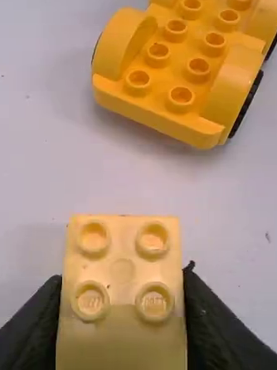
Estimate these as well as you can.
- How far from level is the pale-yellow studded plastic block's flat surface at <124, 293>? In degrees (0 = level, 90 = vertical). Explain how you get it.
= Normal (right, down, forward): x=0.05, y=-0.39, z=-0.92
Up: x=0.05, y=-0.43, z=-0.90
Result: 3°.
